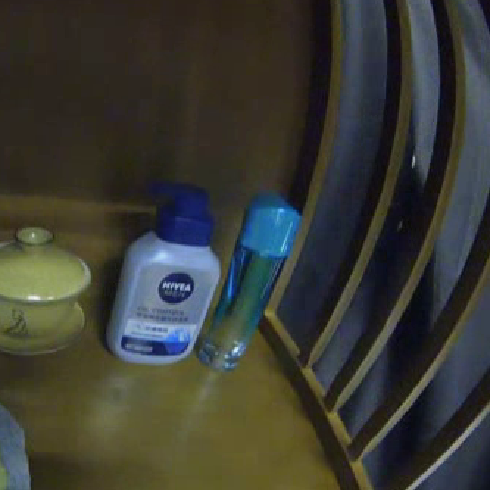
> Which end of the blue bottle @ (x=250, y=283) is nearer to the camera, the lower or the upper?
upper
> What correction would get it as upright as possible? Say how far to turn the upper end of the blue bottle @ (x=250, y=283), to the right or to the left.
turn it 2° right
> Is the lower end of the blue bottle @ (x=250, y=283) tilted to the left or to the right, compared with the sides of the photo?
left
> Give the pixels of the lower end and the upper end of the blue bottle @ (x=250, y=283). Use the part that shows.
(x=212, y=369) and (x=278, y=196)
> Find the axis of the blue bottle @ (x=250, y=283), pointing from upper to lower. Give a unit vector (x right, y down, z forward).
x=-0.28, y=0.87, z=0.41
